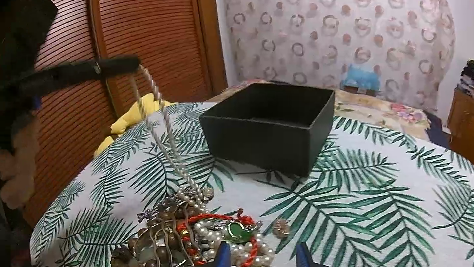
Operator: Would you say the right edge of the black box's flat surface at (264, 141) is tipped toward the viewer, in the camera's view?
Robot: Yes
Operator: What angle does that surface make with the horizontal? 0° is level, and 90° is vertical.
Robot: 90 deg
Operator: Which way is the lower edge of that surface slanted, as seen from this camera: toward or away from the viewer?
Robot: Away
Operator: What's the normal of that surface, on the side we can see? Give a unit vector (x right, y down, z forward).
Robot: x=-0.53, y=0.50, z=-0.69
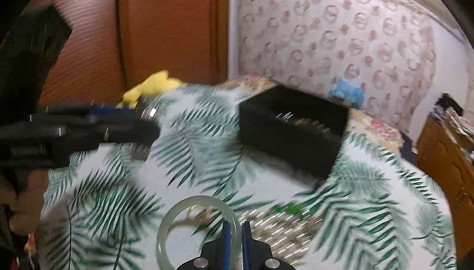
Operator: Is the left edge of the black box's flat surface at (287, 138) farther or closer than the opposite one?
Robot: Farther
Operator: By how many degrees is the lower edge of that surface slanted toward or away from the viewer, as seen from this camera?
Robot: Away by 30 deg
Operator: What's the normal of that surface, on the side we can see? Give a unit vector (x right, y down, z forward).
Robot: x=-0.57, y=0.46, z=-0.68
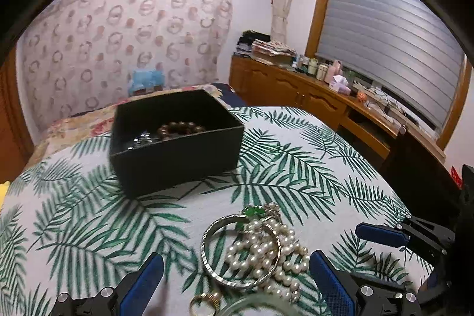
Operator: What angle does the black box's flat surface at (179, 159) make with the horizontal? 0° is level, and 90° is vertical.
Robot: 89 deg
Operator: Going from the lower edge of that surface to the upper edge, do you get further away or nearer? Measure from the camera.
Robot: Nearer
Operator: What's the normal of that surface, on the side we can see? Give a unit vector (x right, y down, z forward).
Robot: x=0.46, y=0.61, z=-0.65
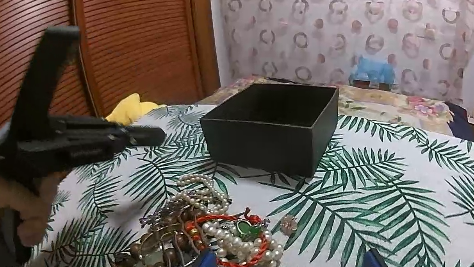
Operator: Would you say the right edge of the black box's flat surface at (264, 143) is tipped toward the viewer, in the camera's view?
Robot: Yes
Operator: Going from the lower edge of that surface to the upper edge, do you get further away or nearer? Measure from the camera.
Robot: Nearer
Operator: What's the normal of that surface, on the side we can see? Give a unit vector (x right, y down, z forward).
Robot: x=-0.50, y=0.48, z=-0.72
